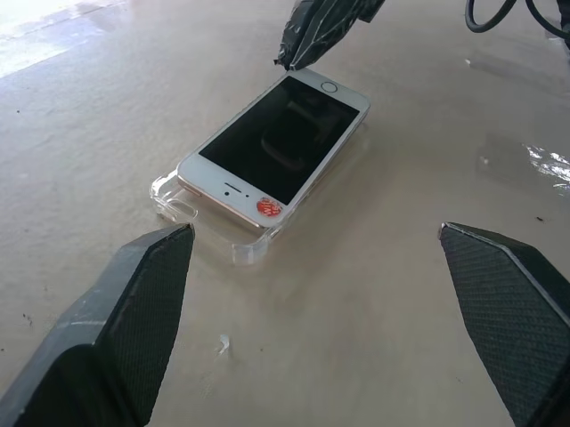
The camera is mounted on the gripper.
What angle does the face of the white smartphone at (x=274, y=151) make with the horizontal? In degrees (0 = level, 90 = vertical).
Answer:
6°
